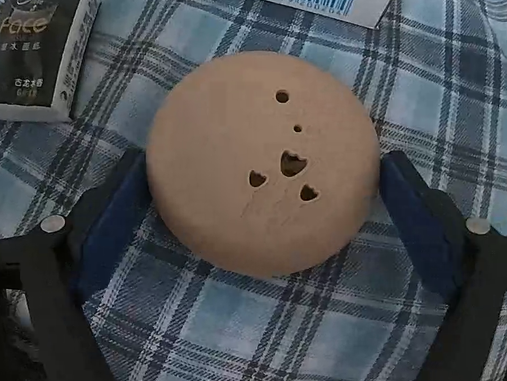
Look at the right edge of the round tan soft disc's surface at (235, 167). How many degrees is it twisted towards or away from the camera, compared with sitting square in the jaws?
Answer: 3° away
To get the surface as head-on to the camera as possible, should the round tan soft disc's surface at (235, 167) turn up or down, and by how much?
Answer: turn it 15° down
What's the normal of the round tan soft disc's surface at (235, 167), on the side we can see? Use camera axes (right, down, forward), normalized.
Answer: x=0.03, y=-0.20, z=-0.98
